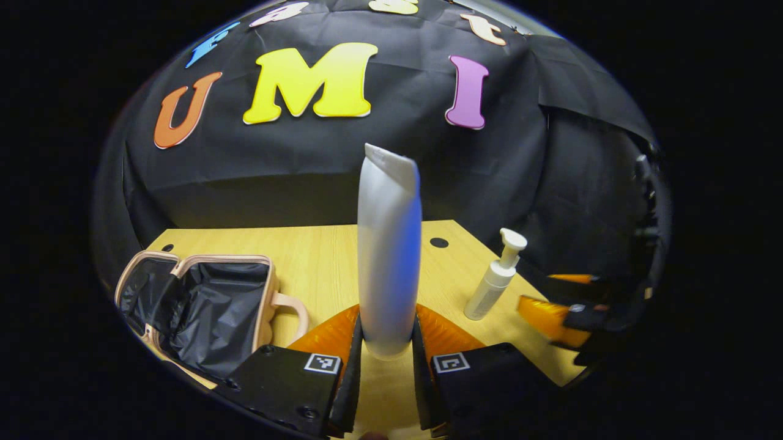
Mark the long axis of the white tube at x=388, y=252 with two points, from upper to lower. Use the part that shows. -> x=390, y=143 and x=386, y=359
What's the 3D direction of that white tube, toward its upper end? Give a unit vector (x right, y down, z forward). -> x=0.02, y=-0.98, z=-0.18
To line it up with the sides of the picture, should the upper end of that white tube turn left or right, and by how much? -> Turn it left by 1°
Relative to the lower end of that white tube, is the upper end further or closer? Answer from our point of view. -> Closer
